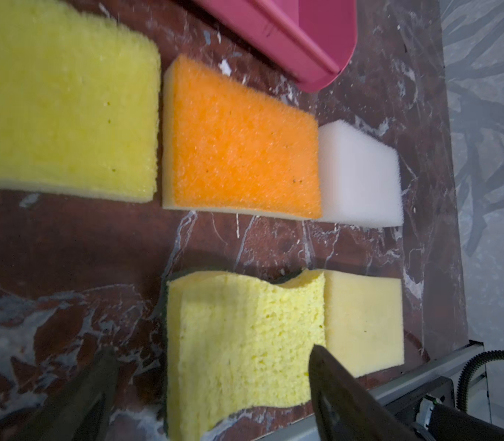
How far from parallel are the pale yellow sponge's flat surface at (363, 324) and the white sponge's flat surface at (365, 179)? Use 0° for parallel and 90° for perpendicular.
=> 1 degree
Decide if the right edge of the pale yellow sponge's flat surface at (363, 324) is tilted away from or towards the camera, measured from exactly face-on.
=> away
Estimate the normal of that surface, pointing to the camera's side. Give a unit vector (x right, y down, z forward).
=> [0.67, -0.09, -0.73]
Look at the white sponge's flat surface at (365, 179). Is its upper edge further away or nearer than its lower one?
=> further away
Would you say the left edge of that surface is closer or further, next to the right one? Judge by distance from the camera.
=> closer
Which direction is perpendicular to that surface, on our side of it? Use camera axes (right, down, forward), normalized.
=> [0.66, -0.08, -0.74]
